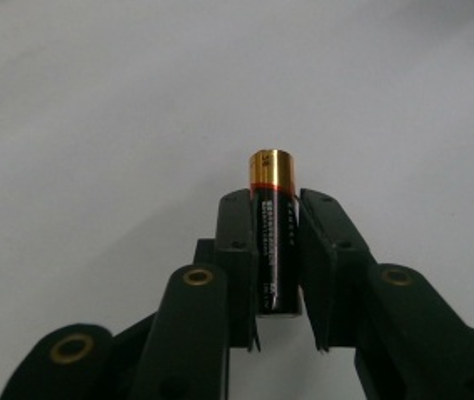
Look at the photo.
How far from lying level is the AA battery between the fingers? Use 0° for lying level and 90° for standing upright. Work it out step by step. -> Ends: upper (273, 150); lower (278, 315)
Axis, lower to upper (right, down, forward): x=0.01, y=-0.93, z=0.37
Up: x=0.09, y=-0.43, z=-0.90
Result: 3 deg
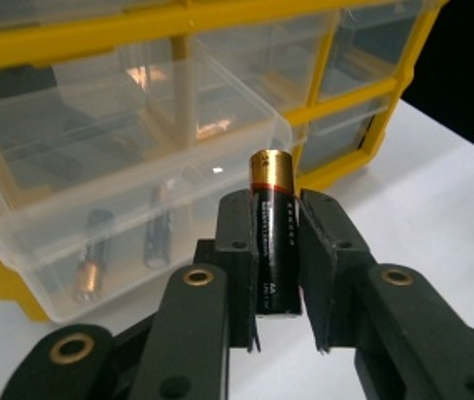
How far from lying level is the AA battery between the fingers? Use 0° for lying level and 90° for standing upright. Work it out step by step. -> Ends: upper (270, 150); lower (282, 314)
Axis, lower to upper (right, down, forward): x=-0.01, y=-0.88, z=0.48
Up: x=0.10, y=-0.67, z=-0.74
Result: 13 deg
